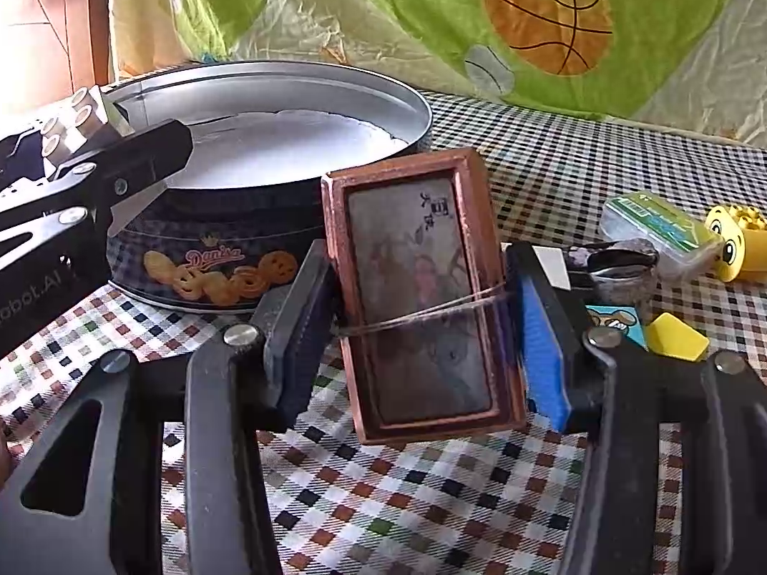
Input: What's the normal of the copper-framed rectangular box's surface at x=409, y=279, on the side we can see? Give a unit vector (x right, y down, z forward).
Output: (-0.20, -0.02, -0.98)
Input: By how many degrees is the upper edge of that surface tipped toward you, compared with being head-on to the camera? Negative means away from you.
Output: -2
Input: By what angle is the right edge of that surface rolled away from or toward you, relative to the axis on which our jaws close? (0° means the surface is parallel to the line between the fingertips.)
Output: 7° toward
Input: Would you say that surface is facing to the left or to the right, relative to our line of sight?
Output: left
